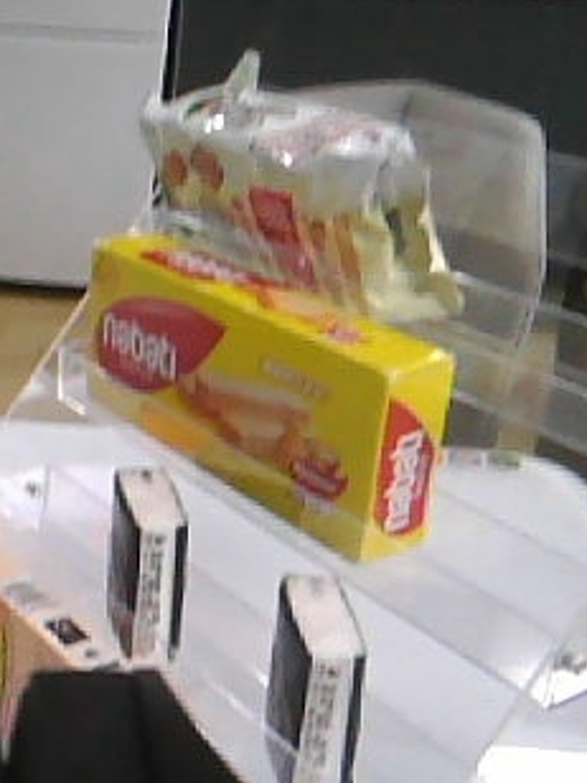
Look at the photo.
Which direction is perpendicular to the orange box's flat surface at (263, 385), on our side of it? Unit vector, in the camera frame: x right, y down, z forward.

x=-0.71, y=0.22, z=-0.66

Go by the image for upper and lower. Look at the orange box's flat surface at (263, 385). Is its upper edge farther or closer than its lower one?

closer

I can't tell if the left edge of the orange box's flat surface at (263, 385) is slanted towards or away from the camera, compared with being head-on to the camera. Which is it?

away

